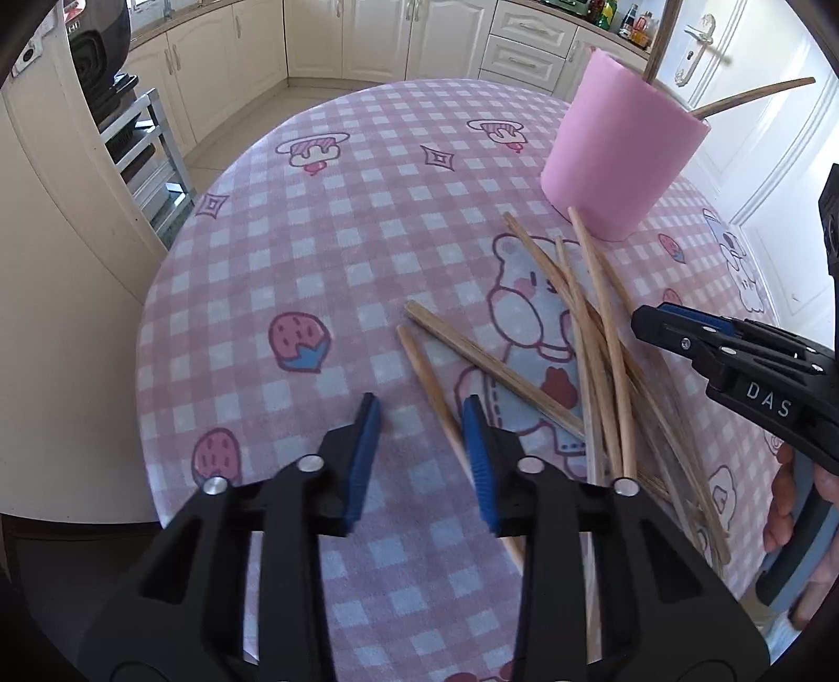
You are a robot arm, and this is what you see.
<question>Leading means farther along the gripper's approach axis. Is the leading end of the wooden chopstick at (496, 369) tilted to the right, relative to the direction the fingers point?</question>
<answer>no</answer>
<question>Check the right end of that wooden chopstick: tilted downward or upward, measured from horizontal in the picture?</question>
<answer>down</answer>
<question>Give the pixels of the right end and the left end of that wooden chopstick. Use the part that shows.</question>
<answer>(586, 434) and (405, 305)</answer>
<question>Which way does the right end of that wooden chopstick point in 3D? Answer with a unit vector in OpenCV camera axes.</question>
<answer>(0.80, 0.58, -0.16)</answer>
